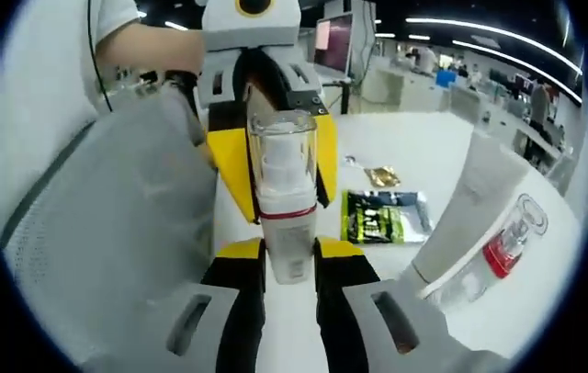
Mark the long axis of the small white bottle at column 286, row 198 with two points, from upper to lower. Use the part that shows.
column 280, row 111 and column 293, row 283
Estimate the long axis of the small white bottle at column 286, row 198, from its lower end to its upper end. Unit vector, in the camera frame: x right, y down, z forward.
[-0.05, -0.88, -0.47]
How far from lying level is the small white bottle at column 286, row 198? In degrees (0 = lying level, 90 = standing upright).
79°.
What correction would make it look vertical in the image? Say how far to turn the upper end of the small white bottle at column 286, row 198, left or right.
Turn it 5° right.
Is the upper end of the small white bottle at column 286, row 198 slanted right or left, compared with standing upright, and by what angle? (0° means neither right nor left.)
2° left.
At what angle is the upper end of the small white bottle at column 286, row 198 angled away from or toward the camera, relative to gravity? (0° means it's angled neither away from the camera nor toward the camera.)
11° away.
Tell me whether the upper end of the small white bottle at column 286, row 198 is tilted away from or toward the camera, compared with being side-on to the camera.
Toward.
